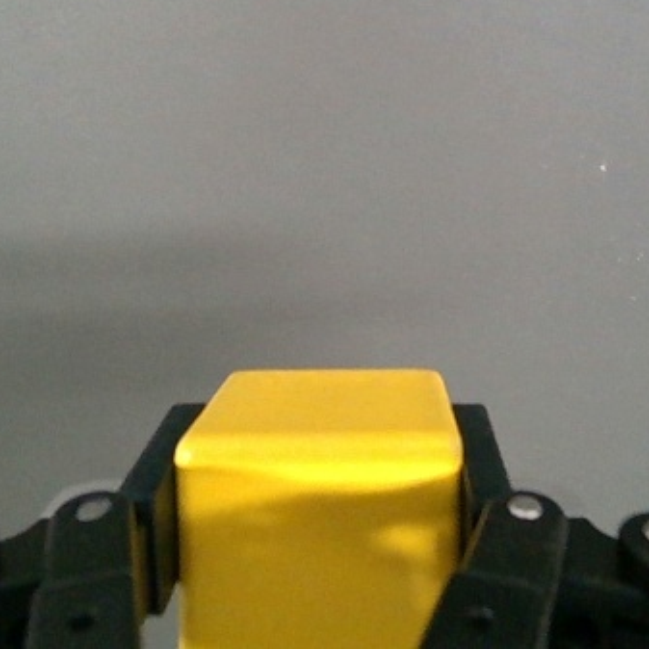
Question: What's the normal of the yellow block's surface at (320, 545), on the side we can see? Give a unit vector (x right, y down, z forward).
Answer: (-0.13, 0.19, -0.97)

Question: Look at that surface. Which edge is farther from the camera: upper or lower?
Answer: The lower edge

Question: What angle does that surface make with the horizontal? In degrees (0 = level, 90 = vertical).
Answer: 14°

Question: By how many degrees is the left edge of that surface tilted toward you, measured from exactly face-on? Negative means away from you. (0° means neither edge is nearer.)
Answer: -8

